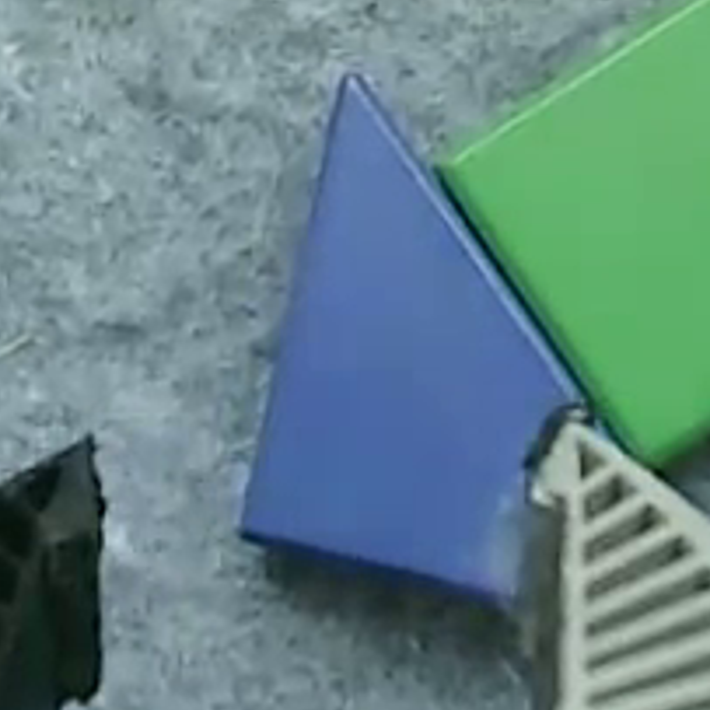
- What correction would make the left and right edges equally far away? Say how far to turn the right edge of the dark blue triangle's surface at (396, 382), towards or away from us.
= turn it 8° away from us
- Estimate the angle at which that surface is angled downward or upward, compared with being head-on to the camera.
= 5° up
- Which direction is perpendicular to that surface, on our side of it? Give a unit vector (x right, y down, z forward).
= x=-0.16, y=-0.10, z=-0.98
